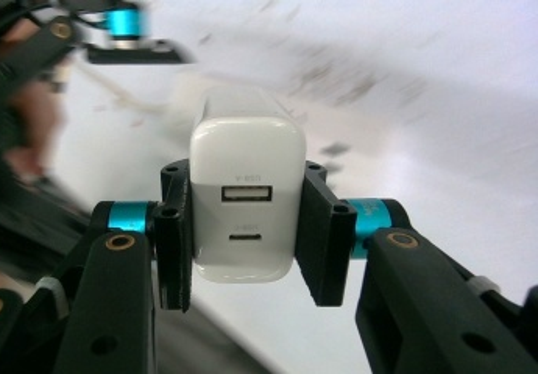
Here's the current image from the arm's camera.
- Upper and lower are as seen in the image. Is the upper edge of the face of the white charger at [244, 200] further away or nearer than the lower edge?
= Nearer.
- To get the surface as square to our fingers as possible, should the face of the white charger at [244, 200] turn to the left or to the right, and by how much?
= Turn it to the right by 2 degrees.
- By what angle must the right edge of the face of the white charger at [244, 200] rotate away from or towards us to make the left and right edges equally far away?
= Turn it towards us by 5 degrees.
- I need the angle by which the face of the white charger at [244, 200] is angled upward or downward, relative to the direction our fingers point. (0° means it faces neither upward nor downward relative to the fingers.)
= Downward by 2 degrees.
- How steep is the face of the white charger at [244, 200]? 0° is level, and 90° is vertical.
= 46 degrees.
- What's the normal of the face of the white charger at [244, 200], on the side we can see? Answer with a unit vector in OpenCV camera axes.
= x=0.15, y=0.33, z=-0.93
